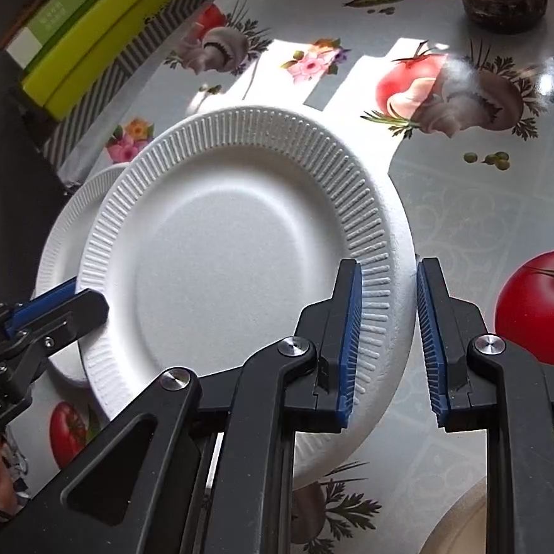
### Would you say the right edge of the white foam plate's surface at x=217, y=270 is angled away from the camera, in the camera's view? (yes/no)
No

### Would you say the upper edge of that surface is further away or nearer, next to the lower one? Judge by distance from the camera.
Further away

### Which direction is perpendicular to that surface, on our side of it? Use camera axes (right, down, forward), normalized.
x=-0.47, y=-0.20, z=-0.86

